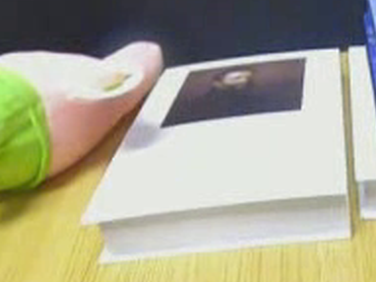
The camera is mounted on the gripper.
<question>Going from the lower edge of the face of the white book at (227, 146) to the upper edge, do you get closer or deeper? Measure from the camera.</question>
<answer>Deeper.</answer>
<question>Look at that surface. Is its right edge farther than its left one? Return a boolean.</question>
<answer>False</answer>
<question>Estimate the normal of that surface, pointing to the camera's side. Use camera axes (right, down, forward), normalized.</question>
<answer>(-0.24, -0.86, -0.46)</answer>
